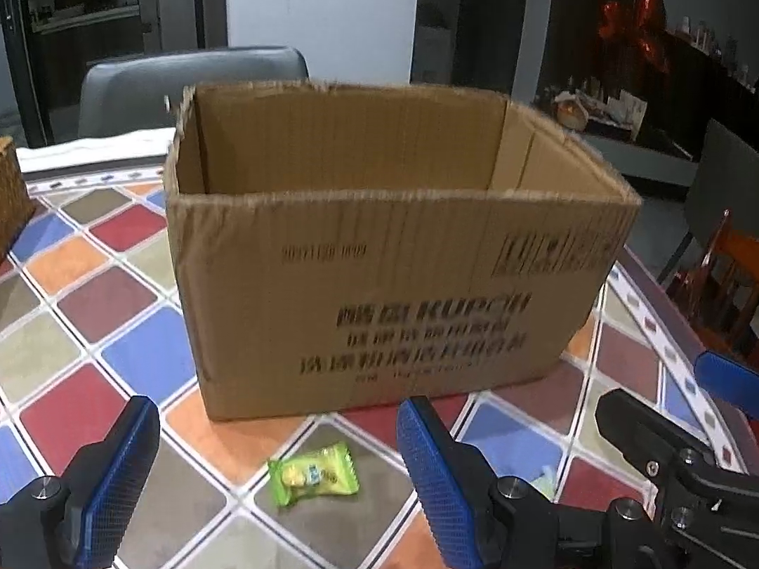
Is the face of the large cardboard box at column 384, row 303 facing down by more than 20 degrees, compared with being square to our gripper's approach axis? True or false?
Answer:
True
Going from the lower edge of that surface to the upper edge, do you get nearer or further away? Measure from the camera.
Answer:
Nearer
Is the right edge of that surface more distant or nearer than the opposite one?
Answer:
More distant
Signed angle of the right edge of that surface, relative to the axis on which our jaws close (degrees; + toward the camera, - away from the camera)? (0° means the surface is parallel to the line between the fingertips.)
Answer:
-5
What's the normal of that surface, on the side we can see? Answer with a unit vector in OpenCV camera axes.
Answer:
x=0.25, y=0.68, z=-0.69
